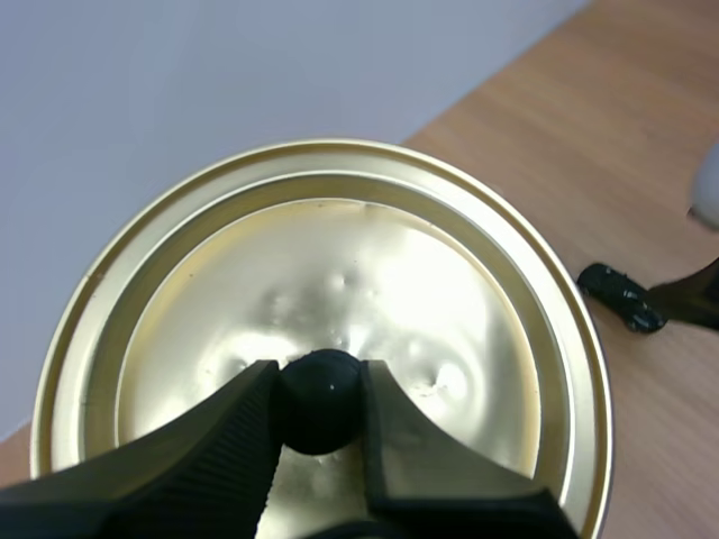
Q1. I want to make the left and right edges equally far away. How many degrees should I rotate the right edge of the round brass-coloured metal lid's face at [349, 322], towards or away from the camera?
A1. turn it away from the camera by 3°

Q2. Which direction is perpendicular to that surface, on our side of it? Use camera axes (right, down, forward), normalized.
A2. [-0.02, -0.21, -0.98]

